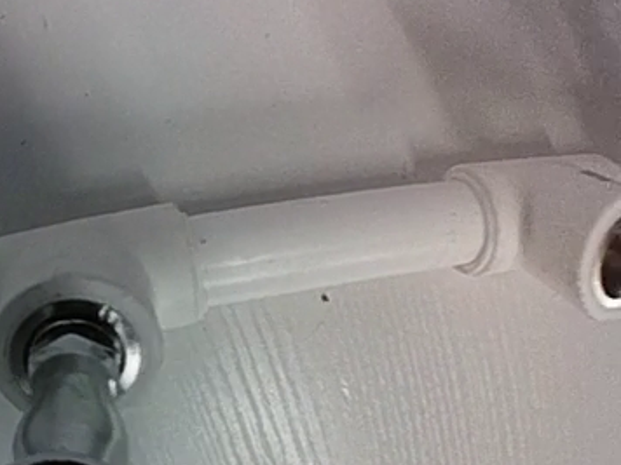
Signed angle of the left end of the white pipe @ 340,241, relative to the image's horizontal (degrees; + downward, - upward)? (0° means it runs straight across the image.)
10
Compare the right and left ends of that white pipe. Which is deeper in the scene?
Right
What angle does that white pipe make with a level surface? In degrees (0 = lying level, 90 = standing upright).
1°
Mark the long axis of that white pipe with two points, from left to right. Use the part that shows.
197,268 and 483,216
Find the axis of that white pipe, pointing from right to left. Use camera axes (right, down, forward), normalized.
(-0.94, 0.18, -0.29)
